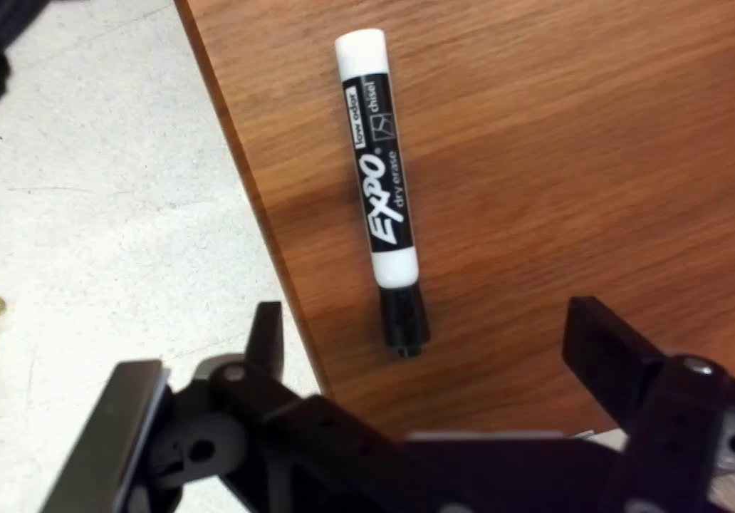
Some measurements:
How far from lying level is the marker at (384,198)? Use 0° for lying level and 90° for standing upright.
1°
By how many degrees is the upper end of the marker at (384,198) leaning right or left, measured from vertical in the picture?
Left by 9°
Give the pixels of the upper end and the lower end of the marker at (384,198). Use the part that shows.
(357,30) and (409,357)
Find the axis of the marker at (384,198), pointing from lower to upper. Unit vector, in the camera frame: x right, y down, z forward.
(-0.16, -0.97, -0.15)
